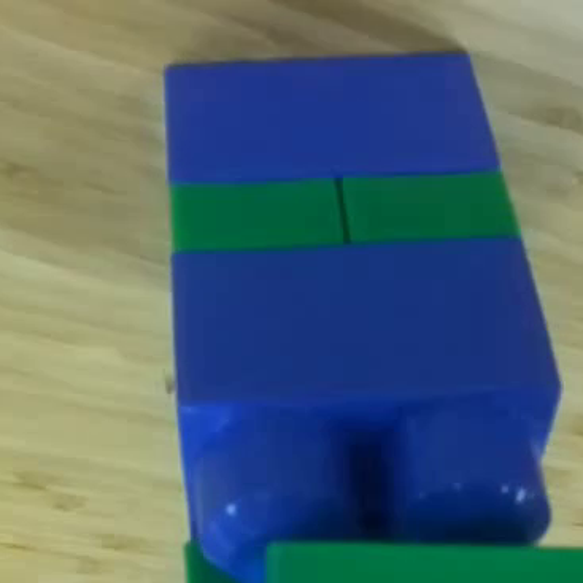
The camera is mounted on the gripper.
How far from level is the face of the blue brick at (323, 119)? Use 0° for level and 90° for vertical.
90°
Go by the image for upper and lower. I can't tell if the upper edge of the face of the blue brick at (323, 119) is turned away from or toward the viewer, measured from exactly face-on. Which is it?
away from the viewer
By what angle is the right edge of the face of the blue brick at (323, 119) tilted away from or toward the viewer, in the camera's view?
1° away from the viewer
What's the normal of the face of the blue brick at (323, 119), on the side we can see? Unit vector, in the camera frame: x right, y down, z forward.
x=-0.01, y=-0.74, z=-0.67
